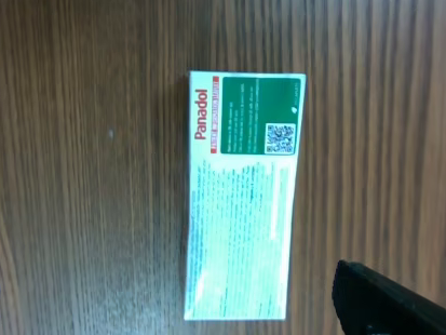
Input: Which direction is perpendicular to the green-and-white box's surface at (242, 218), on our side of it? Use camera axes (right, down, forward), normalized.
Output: [0.17, 0.26, -0.95]
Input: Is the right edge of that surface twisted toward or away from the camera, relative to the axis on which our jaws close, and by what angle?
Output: 2 deg away
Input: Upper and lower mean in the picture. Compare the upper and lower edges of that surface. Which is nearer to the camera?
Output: upper
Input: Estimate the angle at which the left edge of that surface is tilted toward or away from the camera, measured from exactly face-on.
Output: 13 deg toward
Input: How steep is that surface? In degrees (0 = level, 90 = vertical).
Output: 2 deg
